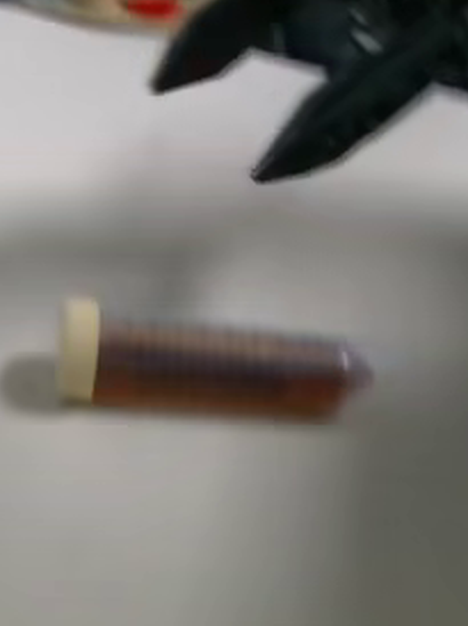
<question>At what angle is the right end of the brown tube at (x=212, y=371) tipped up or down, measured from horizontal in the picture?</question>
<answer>6 degrees down</answer>
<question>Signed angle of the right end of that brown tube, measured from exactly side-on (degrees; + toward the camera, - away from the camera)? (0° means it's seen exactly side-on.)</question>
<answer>-14</answer>
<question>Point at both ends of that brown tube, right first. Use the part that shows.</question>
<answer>(x=367, y=387) and (x=60, y=355)</answer>
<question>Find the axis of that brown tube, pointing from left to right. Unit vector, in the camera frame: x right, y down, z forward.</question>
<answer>x=0.96, y=0.11, z=0.26</answer>
